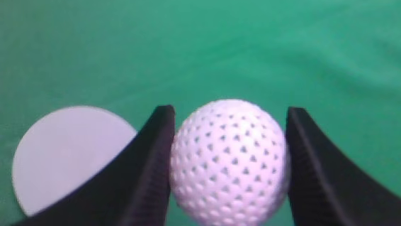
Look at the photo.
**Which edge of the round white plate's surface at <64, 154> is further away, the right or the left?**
left

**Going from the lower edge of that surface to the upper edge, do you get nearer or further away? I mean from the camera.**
nearer

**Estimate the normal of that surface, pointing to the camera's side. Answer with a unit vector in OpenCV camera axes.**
[-0.12, 0.21, -0.97]

